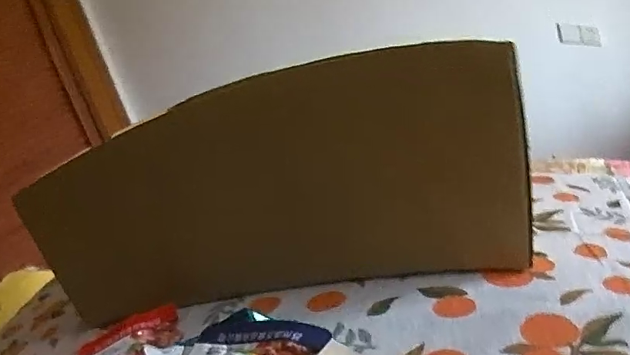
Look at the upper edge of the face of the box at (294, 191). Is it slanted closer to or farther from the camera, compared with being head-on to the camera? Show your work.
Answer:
Normal (right, down, forward): x=-0.21, y=0.33, z=-0.92
Result: Closer.
